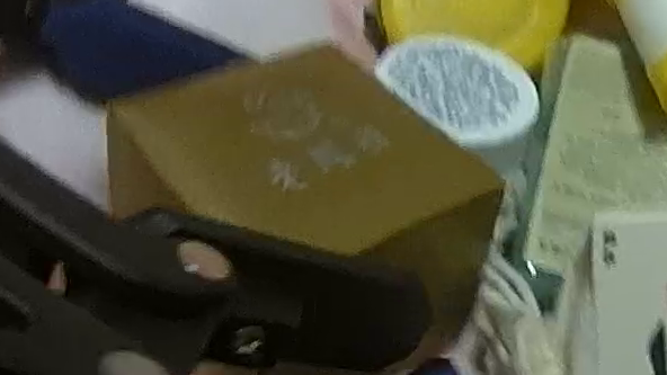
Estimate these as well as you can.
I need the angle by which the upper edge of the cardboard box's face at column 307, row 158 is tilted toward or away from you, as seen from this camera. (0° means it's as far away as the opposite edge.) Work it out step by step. Normal (right, down, forward): (0.14, -0.70, -0.70)
Result: 47° away
